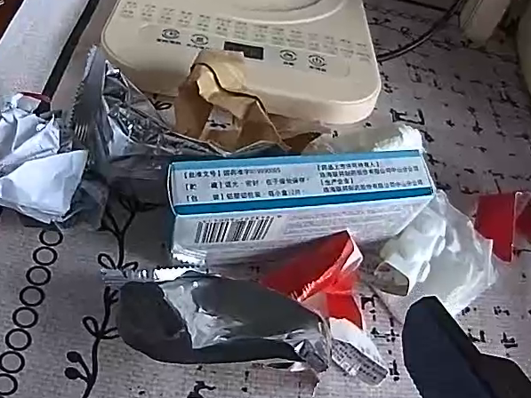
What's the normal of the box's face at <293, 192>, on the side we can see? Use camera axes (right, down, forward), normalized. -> (0.20, -0.40, -0.90)
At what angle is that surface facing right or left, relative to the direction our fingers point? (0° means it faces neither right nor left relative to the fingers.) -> 4 deg right
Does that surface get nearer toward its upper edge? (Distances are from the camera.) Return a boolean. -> False
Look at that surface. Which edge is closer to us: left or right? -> Left
